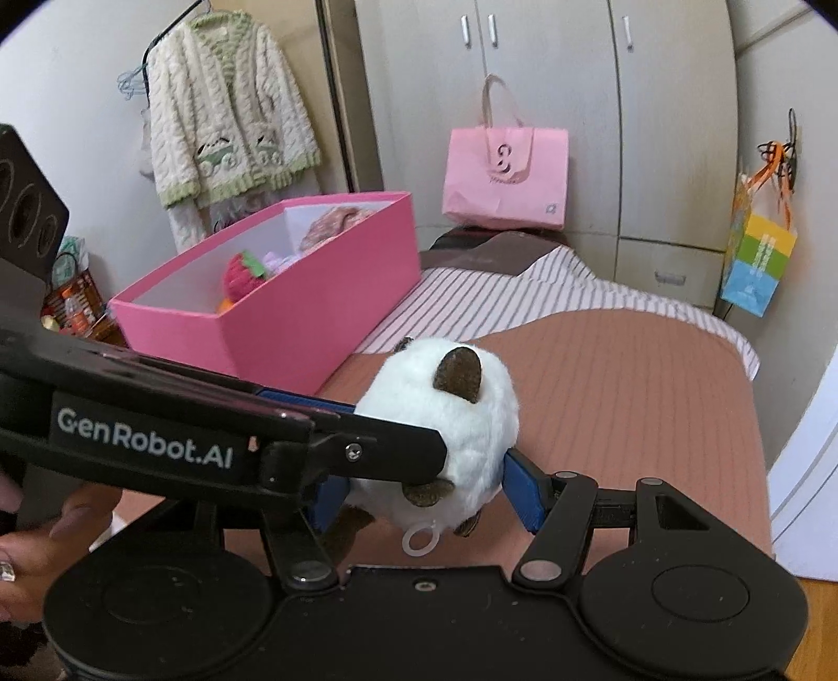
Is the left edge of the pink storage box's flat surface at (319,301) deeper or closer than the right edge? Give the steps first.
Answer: Normal (right, down, forward): [0.91, 0.15, -0.39]
Result: Closer
